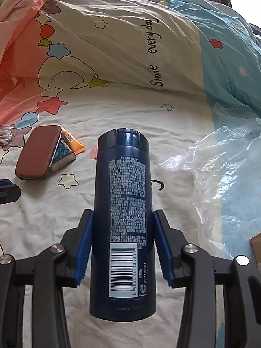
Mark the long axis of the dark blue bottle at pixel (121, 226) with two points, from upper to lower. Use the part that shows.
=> (120, 128) and (123, 321)
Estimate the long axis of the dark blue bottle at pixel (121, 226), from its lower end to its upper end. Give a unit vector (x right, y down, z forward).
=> [-0.03, -0.88, 0.47]
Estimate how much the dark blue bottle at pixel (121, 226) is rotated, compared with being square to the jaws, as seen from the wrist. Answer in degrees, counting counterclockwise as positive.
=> 1
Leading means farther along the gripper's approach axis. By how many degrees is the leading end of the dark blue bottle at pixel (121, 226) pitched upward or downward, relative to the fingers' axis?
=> upward by 46 degrees
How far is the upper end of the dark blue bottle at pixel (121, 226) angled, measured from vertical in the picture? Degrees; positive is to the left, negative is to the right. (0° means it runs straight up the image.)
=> 1
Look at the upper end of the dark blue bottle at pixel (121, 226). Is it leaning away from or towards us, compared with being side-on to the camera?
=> away from us
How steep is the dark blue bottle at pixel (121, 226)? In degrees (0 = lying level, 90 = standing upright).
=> 6 degrees
